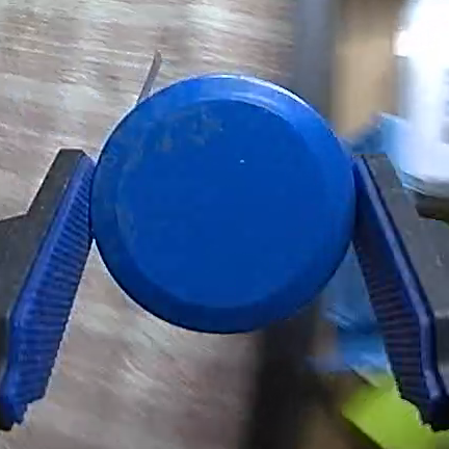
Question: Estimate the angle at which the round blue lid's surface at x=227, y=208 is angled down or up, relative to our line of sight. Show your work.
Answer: Normal (right, down, forward): [-0.05, 0.05, -1.00]
Result: down by 1 degree

